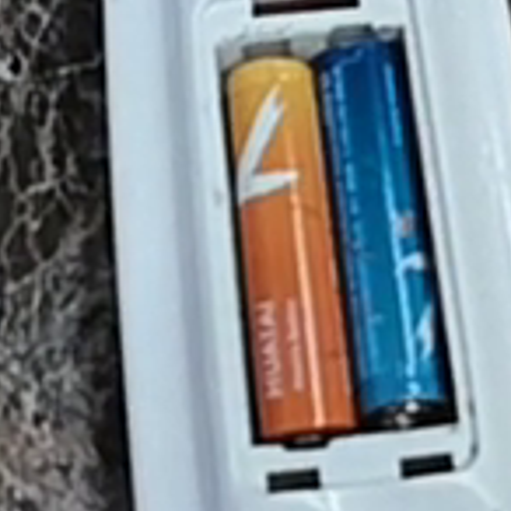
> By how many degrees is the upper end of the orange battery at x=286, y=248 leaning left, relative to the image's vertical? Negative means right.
6
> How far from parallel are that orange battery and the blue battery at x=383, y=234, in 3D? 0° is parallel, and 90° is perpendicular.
1°
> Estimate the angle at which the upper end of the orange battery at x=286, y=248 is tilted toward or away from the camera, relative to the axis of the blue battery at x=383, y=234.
Toward by 1°
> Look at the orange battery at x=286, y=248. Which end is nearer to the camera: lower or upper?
Lower
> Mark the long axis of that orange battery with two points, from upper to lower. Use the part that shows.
x=266, y=57 and x=307, y=439
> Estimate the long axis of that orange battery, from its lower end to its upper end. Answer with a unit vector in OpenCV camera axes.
(-0.10, -0.96, 0.26)
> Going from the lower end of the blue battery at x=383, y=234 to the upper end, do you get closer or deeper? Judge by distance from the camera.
Deeper
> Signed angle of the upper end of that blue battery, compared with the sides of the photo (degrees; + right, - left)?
-7
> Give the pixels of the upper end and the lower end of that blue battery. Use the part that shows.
x=360, y=40 and x=405, y=427
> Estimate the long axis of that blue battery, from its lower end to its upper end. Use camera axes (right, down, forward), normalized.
(-0.08, -0.96, 0.27)
